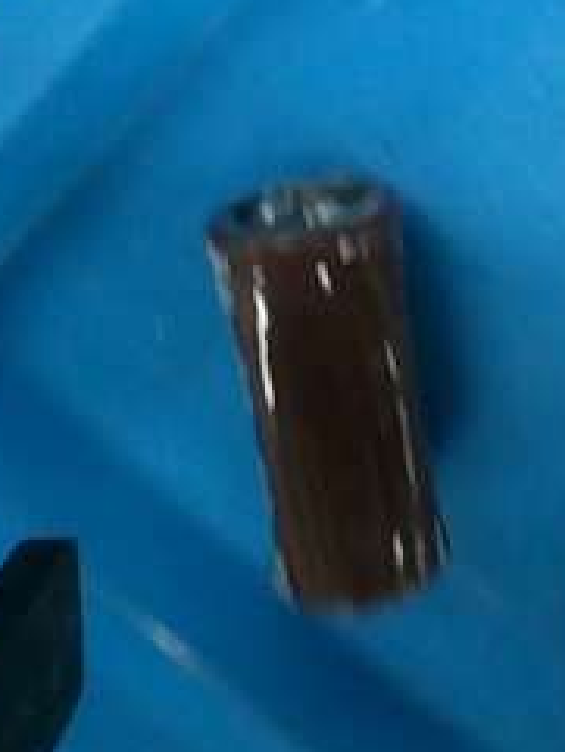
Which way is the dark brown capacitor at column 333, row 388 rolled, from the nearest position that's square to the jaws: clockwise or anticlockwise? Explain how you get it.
Ends: lower column 374, row 602; upper column 294, row 184
Axis, upper to lower (right, down, forward): [0.19, 0.92, 0.34]
Fingers: [0.11, -0.25, 0.96]
Result: anticlockwise
